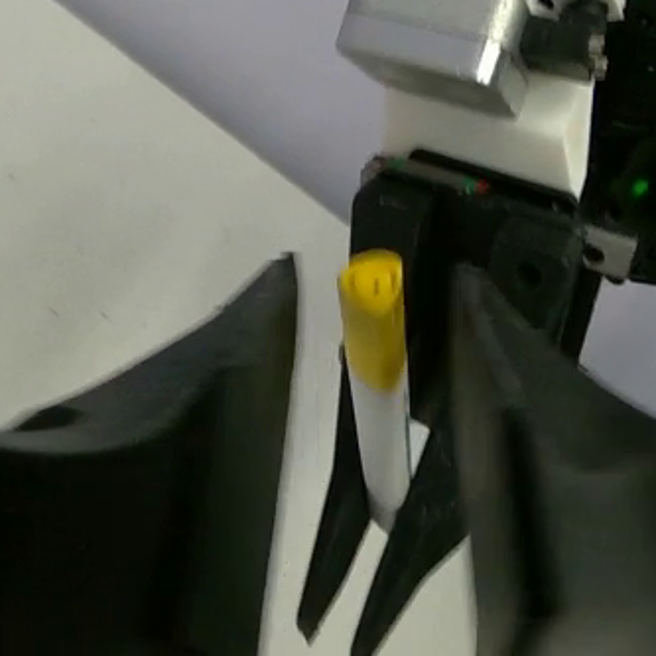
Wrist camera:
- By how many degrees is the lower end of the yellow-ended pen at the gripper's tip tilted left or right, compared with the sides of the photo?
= 3 deg right
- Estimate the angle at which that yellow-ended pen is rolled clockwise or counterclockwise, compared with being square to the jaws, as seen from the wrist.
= 0 deg
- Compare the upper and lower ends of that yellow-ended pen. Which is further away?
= the lower end
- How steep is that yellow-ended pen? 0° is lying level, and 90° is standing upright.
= 52 deg
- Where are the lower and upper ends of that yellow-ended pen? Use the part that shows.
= column 388, row 528 and column 375, row 250
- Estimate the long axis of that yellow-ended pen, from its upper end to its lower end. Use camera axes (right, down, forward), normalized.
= (0.08, 0.52, 0.85)
